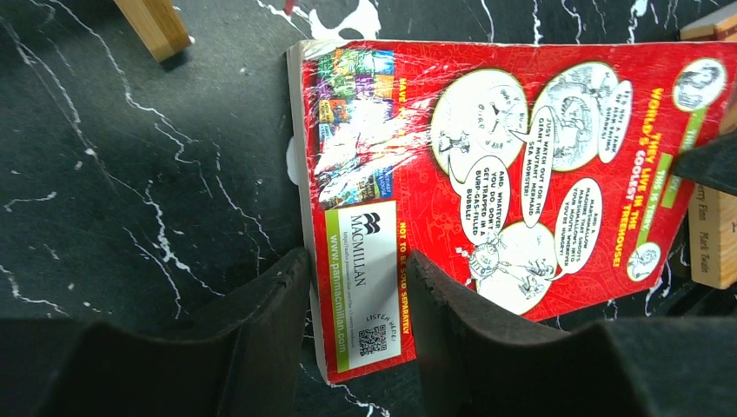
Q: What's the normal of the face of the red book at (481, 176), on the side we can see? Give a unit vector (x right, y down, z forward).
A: [0.35, 0.29, -0.89]
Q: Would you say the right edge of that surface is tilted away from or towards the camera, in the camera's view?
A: Away
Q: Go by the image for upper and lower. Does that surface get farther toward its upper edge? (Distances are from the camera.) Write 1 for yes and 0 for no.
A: 0
